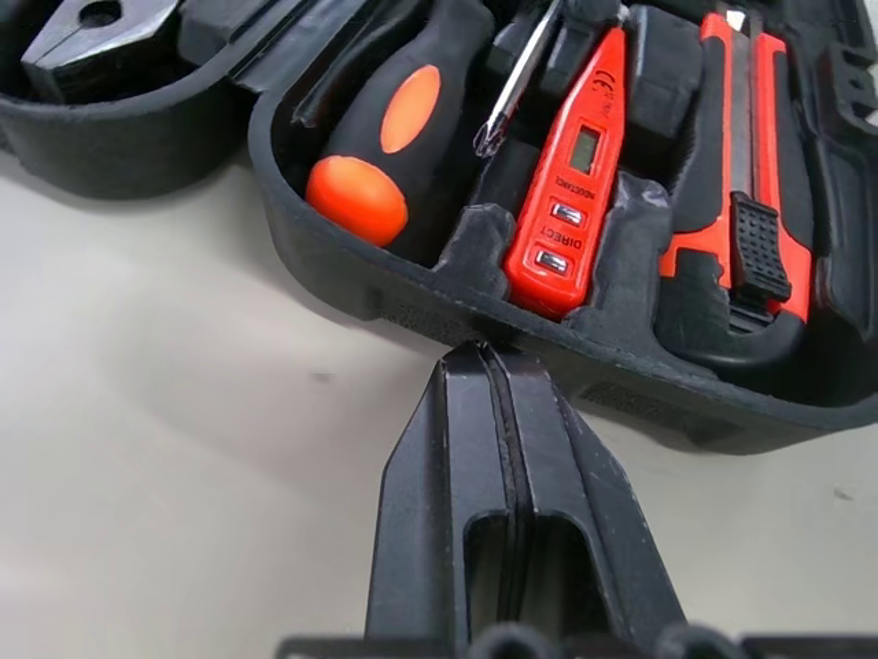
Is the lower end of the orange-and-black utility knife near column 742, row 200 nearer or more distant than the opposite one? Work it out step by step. Ends: lower column 735, row 375; upper column 750, row 1
Axis, upper to lower (right, down, forward): [-0.31, 0.81, -0.49]
Result: Nearer.
